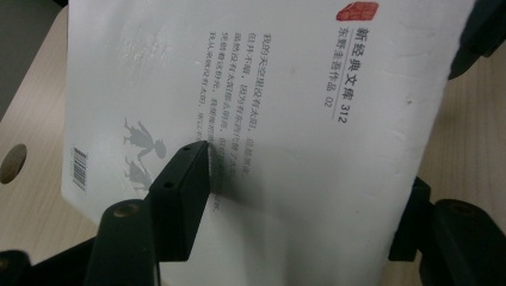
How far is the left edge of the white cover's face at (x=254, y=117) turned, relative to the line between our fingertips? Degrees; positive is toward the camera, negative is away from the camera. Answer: -32
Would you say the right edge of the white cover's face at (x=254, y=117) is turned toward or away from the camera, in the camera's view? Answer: toward
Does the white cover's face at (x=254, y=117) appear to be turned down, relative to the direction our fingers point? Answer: no
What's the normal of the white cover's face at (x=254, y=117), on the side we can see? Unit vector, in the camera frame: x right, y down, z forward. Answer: x=-0.52, y=0.03, z=-0.85
